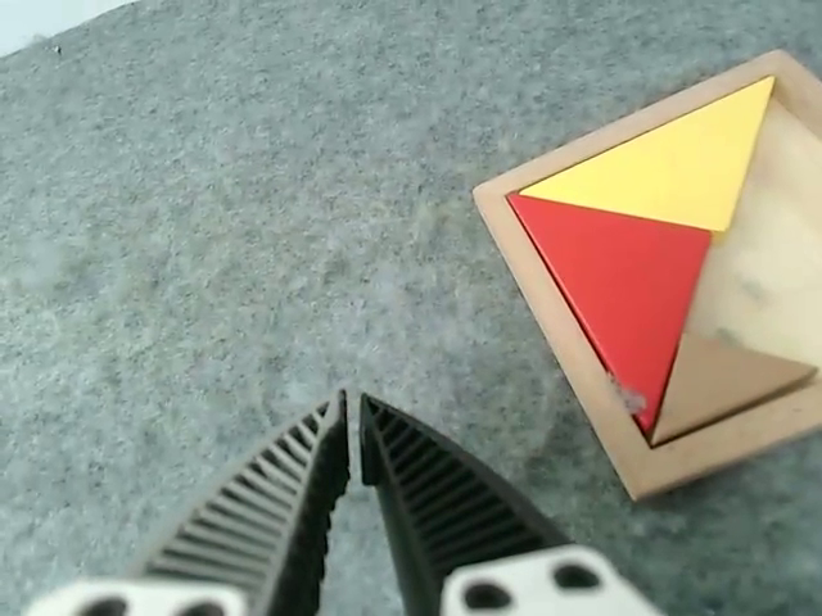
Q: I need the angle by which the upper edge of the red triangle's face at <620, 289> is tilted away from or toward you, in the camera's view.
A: away by 30°
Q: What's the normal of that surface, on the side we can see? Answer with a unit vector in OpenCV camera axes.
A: [-0.28, -0.47, -0.84]
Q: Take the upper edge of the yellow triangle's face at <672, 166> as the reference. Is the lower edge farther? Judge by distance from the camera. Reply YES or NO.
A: NO
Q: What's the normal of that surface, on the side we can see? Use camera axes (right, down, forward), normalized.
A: [-0.27, -0.48, -0.84]
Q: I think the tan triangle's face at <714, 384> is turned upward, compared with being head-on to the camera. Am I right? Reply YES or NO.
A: YES
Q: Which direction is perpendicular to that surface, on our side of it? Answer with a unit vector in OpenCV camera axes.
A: [-0.26, -0.45, -0.86]
